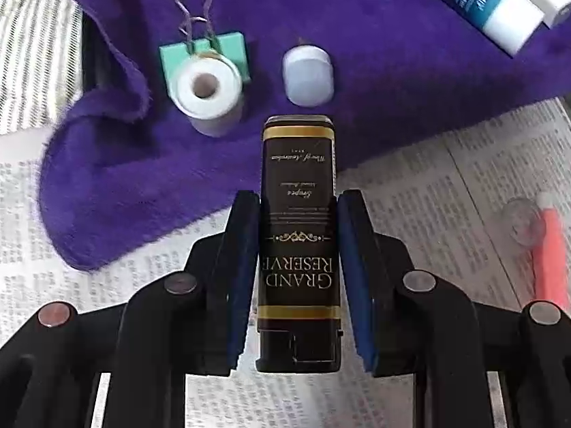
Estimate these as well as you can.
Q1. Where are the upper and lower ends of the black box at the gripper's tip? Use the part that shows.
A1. (299,114) and (299,373)

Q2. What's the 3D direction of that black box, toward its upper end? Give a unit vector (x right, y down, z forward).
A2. x=0.01, y=-0.97, z=0.23

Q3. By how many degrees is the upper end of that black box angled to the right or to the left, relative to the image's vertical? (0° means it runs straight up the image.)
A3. 0 deg.

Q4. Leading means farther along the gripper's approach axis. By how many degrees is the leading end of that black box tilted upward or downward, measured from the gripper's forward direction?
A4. Up by 45 deg.

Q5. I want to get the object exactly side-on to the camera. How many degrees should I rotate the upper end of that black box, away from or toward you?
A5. Turn it toward me by 10 deg.

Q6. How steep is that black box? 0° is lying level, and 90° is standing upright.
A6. 5 deg.

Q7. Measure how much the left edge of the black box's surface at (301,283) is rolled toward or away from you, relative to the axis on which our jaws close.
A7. Away by 1 deg.

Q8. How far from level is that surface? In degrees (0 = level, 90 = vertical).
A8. 8 deg.

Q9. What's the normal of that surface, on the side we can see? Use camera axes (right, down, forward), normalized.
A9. x=-0.02, y=-0.21, z=-0.98

